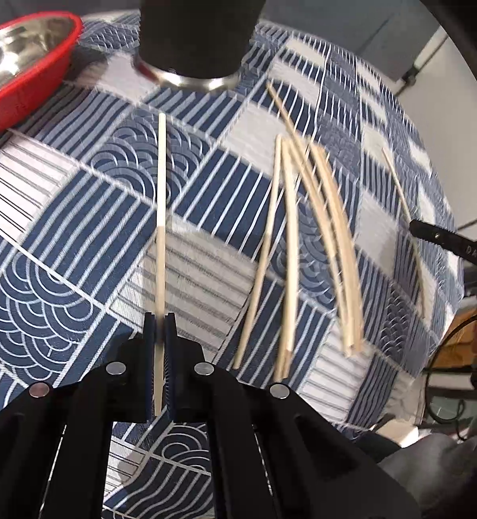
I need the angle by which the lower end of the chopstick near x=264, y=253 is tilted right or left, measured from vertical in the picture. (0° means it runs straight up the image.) 11 degrees left.
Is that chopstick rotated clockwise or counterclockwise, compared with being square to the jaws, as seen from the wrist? Clockwise.
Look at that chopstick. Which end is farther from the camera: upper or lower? Upper.
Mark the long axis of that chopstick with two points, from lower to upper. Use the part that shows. x=234, y=368 and x=278, y=135
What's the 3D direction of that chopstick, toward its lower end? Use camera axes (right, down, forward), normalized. (-0.22, 0.92, -0.31)
